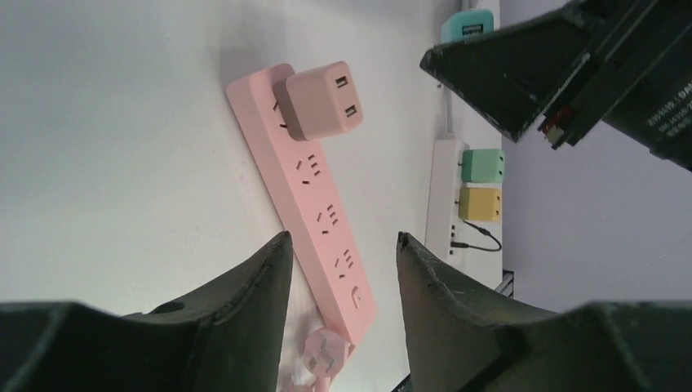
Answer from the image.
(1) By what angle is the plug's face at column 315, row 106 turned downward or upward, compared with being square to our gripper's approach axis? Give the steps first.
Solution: Normal (right, down, forward): x=-0.42, y=0.45, z=-0.79
Fingers: x=0.00, y=-0.77, z=0.64
Result: 21° up
